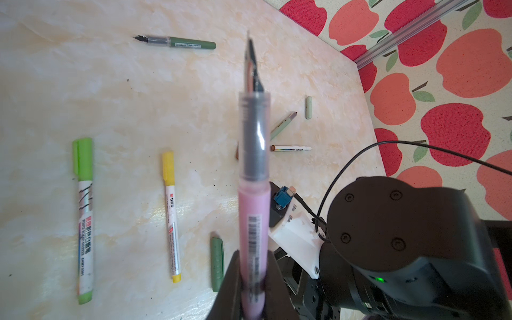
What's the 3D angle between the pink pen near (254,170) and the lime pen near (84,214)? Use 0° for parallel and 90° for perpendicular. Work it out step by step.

Ends: upper (254,36); lower (253,319)
Axis, lower to upper (right, down, forward): [0.01, -0.96, -0.29]
Other ends: upper (82,137); lower (87,302)
Other axis, lower to upper: [-0.19, -0.97, 0.15]
Result: 28 deg

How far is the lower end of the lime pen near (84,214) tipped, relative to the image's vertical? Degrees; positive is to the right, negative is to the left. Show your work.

Ends: lower (87,302); upper (82,137)
Result: 1

